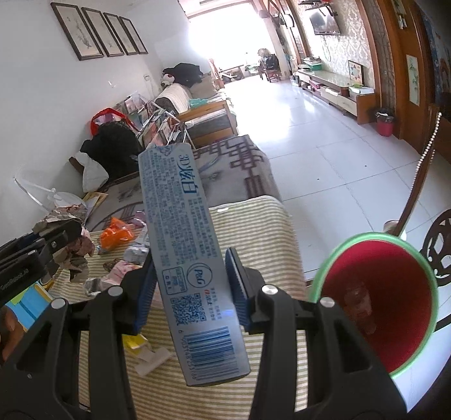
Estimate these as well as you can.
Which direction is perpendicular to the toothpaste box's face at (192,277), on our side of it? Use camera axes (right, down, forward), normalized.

x=0.12, y=-0.32, z=-0.94

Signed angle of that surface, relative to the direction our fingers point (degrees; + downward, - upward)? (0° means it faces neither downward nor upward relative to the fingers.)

-36

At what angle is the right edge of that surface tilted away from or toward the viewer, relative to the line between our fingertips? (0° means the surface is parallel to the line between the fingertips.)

toward by 2 degrees

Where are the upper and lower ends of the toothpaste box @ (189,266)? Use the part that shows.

(166,145) and (216,384)

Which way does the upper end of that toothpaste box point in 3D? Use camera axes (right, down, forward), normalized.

x=-0.25, y=-0.93, z=0.28

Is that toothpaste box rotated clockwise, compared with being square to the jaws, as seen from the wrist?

no

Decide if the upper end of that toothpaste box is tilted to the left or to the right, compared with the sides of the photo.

left

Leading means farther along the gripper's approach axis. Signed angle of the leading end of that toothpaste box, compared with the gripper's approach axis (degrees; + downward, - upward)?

-54

